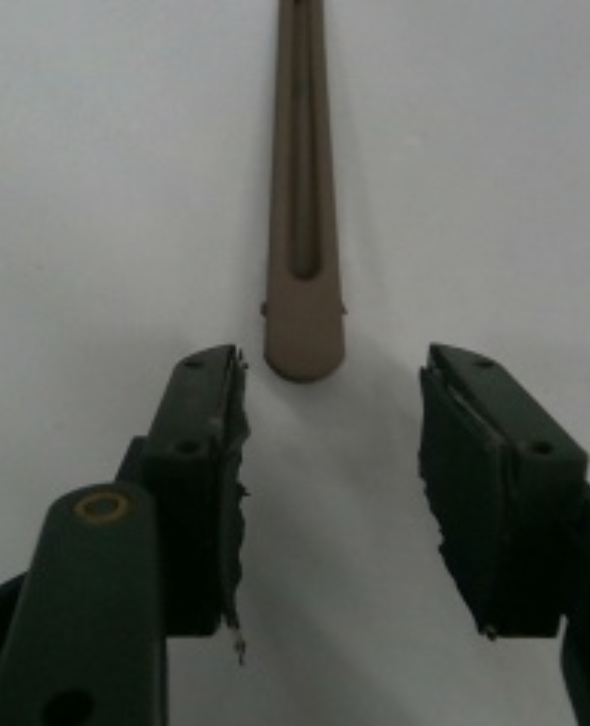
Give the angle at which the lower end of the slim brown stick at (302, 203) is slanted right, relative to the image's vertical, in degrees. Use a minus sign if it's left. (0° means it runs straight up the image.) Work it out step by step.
Ends: lower (303, 382); upper (300, 0)
Result: 1
